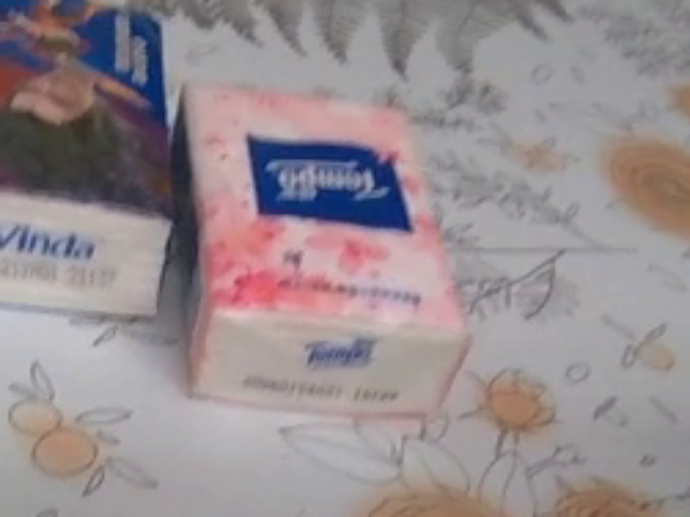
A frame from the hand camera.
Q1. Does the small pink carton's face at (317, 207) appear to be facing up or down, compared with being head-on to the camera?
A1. up

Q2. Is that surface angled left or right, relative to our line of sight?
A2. right

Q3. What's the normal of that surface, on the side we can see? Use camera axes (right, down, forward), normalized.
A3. (0.28, -0.76, -0.58)

